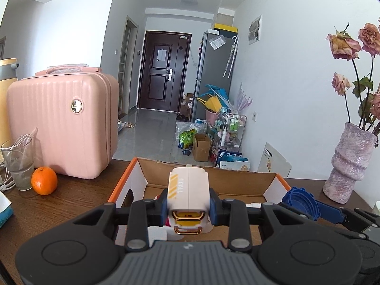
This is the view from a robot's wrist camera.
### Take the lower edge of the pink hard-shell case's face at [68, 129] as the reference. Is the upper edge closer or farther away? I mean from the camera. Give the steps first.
Normal (right, down, forward): [0.08, 0.38, -0.92]
Result: closer

